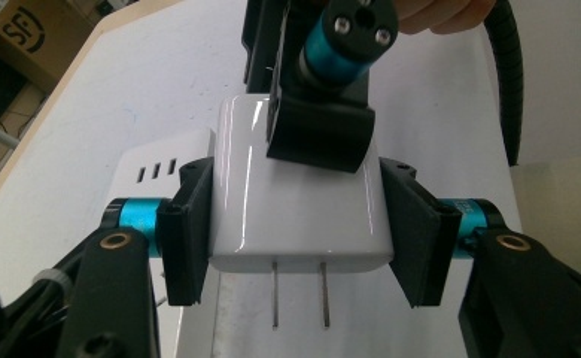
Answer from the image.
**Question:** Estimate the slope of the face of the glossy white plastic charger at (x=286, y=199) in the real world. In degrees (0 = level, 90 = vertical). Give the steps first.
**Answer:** Normal (right, down, forward): [0.07, -0.41, -0.91]
Up: [-0.36, -0.49, -0.79]
Result: 27°

